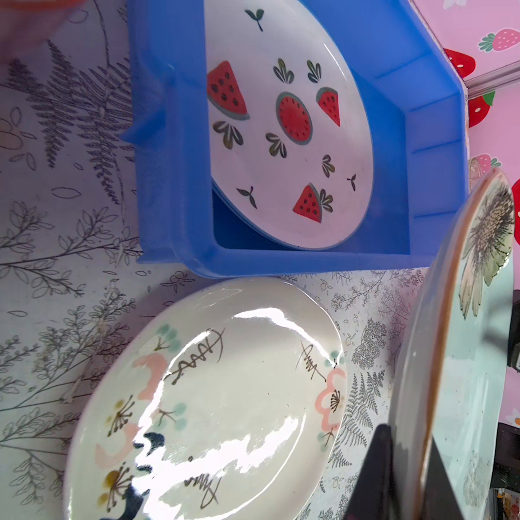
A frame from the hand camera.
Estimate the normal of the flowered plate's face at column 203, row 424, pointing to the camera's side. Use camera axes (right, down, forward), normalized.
(0.63, -0.06, -0.77)
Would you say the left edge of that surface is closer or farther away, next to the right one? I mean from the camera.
Closer
